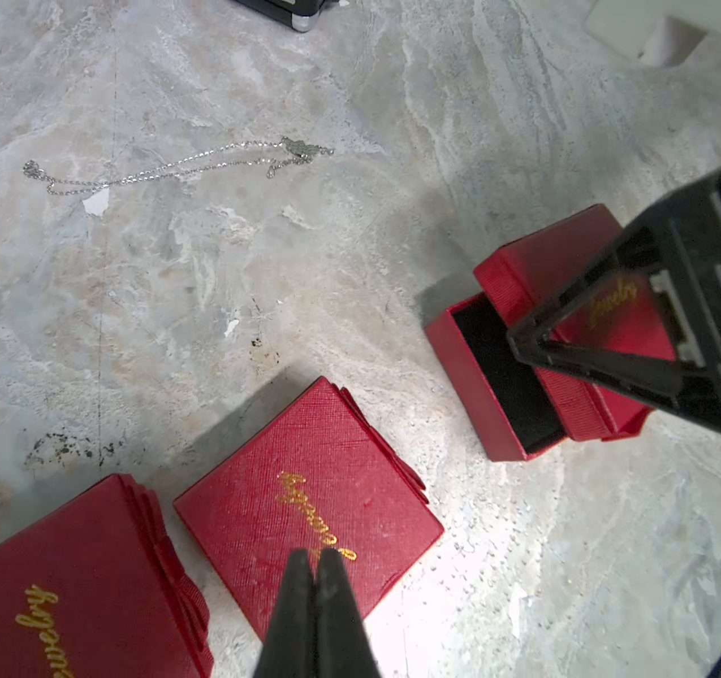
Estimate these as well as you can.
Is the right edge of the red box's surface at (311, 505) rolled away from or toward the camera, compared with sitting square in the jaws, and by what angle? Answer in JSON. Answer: {"direction": "away", "degrees": 6}
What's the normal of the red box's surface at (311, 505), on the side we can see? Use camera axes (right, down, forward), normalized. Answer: x=0.22, y=-0.32, z=-0.92
